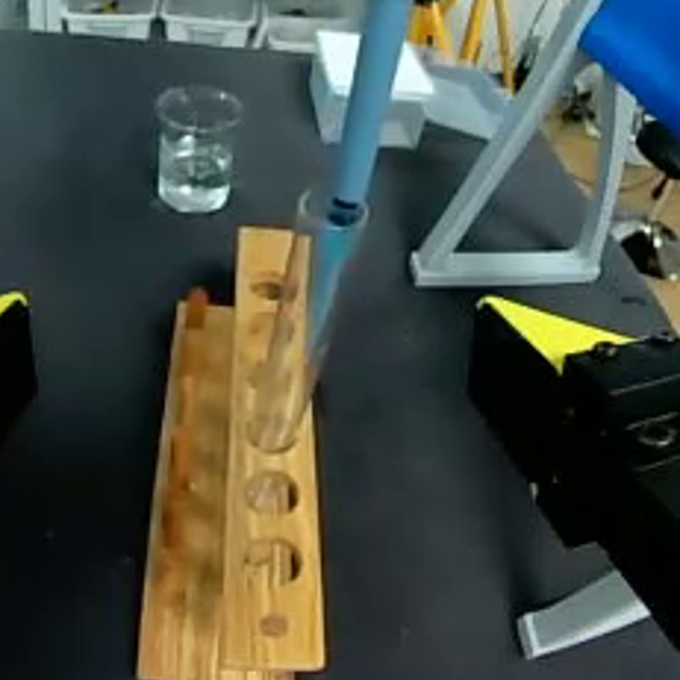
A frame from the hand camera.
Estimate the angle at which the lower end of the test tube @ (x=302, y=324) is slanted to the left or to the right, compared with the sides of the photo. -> 16° to the left
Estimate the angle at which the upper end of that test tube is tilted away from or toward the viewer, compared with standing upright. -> 1° away from the viewer
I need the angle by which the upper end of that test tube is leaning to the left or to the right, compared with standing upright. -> 2° to the right
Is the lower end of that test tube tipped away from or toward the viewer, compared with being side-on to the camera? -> away from the viewer
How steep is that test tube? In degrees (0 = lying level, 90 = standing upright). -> 88°
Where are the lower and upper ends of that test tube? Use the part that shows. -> (x=263, y=451) and (x=337, y=195)
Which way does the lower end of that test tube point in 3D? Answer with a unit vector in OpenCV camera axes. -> x=-0.22, y=0.64, z=0.74
